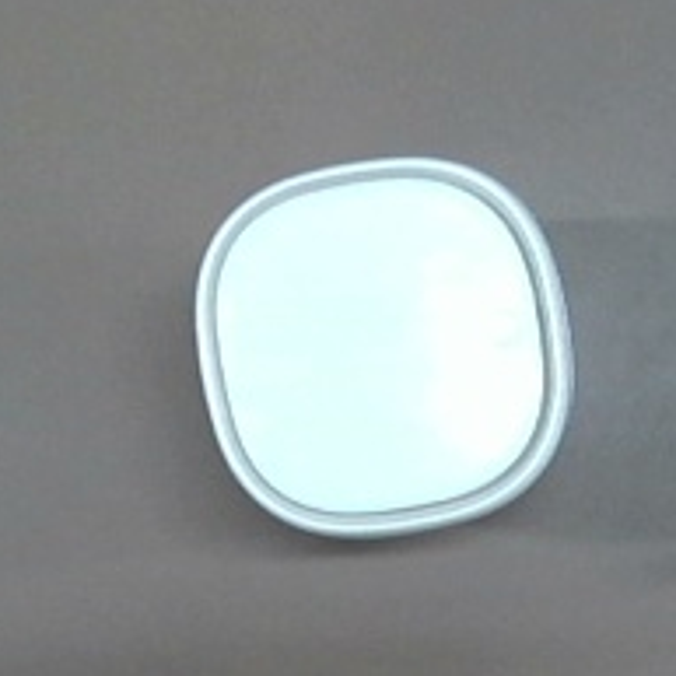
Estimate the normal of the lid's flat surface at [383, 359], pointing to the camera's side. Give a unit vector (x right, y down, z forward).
[-0.16, -0.11, -0.98]
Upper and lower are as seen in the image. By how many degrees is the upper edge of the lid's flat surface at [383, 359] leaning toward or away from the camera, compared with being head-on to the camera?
Away by 6 degrees.
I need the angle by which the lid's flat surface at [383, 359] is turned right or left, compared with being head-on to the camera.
Left by 7 degrees.
